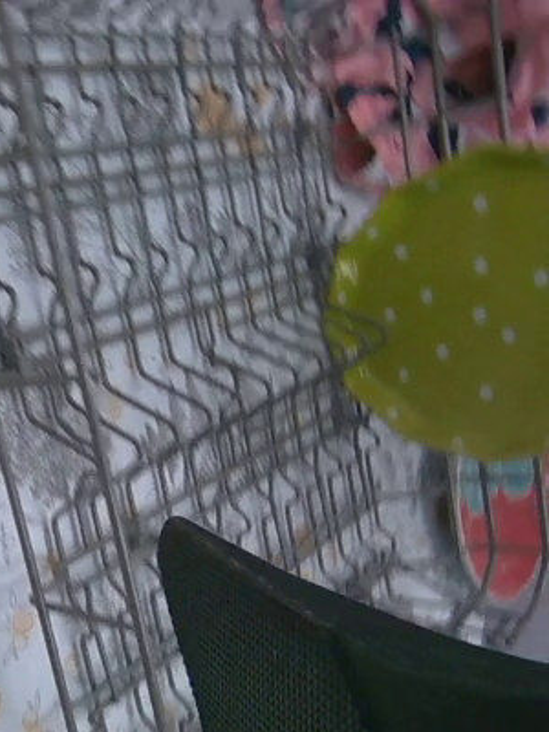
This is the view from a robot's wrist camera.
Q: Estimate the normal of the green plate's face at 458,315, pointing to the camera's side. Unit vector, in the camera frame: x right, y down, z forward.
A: [-0.52, 0.19, -0.84]
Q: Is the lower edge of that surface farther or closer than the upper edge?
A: farther
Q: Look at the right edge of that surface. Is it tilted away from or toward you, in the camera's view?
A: toward me
